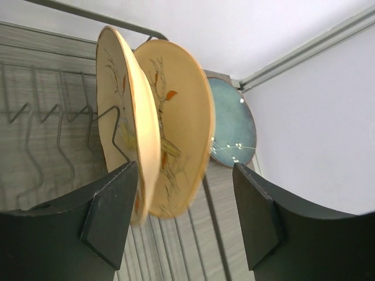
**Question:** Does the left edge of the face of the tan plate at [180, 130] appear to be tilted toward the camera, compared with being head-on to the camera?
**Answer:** No.

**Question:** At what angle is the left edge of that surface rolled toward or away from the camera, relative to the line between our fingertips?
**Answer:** 47 degrees away.

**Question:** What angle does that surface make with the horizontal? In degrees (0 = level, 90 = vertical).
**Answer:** 88 degrees.

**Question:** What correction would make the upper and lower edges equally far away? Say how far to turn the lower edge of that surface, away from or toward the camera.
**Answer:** Turn it 1 degree toward the camera.

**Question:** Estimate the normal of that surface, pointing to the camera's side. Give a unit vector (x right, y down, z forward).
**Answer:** [-0.73, 0.04, -0.68]

